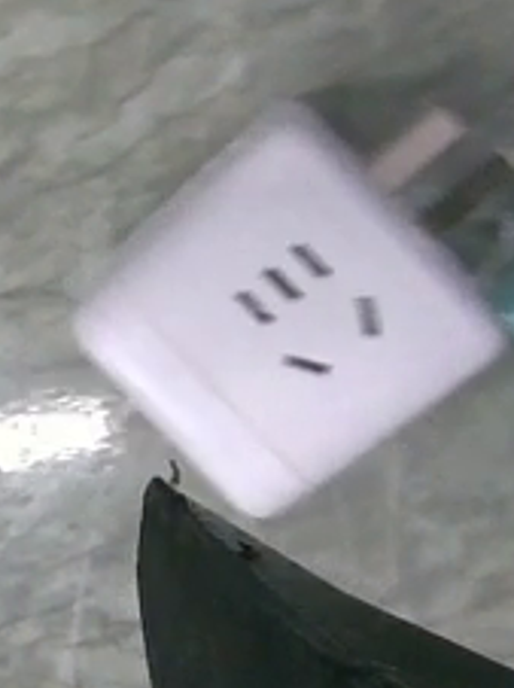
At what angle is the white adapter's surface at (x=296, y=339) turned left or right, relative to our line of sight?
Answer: right by 2 deg
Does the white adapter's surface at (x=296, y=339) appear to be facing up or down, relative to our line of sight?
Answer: down
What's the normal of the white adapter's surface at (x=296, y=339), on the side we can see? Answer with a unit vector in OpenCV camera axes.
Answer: (0.00, 0.26, -0.96)
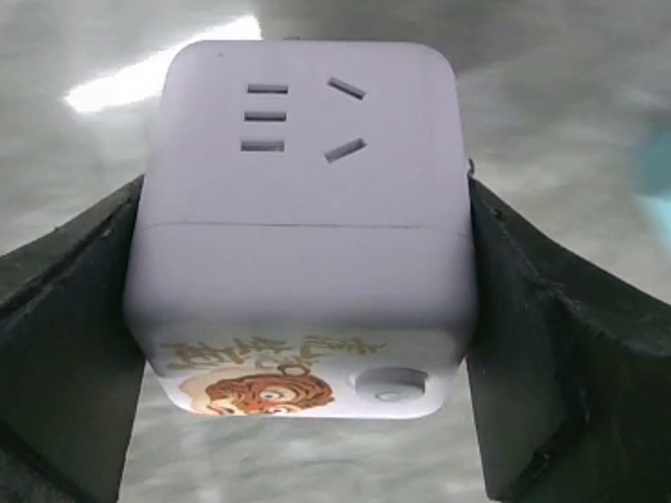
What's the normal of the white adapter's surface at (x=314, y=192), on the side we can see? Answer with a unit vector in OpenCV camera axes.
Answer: (0.01, -0.47, -0.88)
